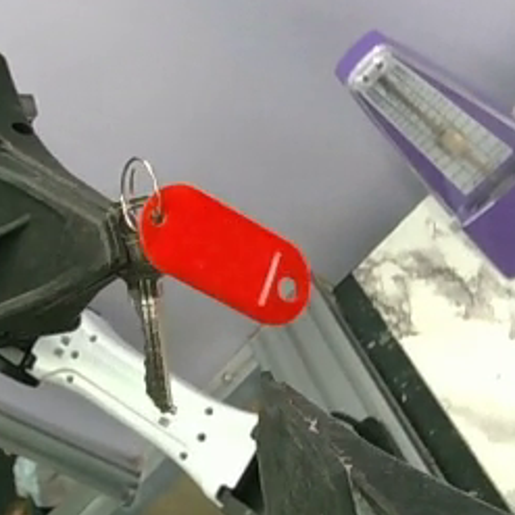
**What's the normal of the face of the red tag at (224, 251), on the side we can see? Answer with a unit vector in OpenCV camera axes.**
x=0.15, y=-0.20, z=-0.97

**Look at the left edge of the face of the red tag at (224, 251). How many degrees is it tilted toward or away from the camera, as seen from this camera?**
Toward by 7°.

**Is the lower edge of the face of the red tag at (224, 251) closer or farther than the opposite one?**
Closer.

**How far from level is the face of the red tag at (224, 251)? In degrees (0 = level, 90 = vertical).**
60°.

